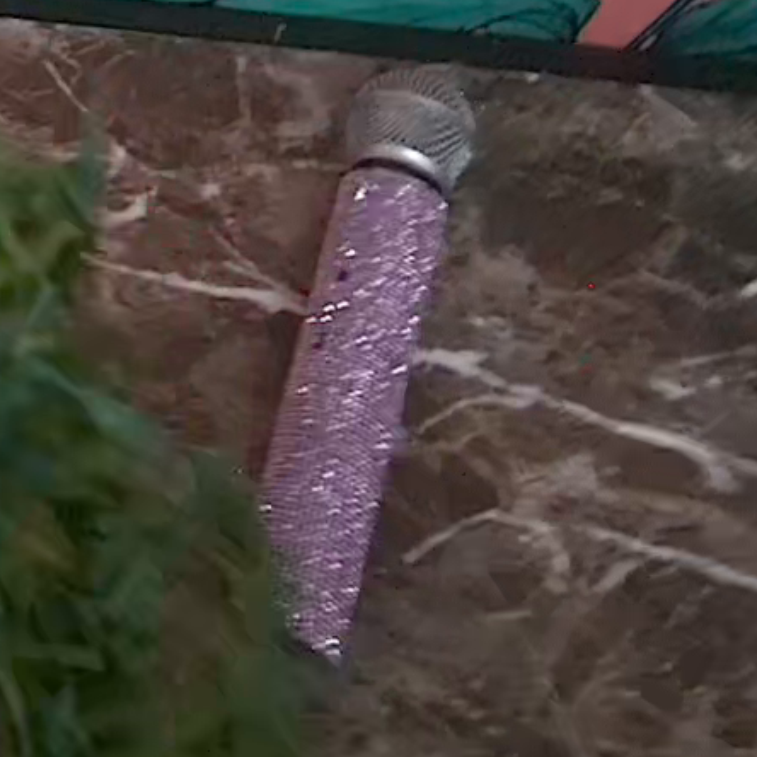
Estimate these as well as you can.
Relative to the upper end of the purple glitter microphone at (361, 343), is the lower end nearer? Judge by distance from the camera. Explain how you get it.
Ends: lower (292, 638); upper (425, 66)
Axis, upper to lower (right, down, forward): (-0.25, 0.87, -0.43)
Result: yes
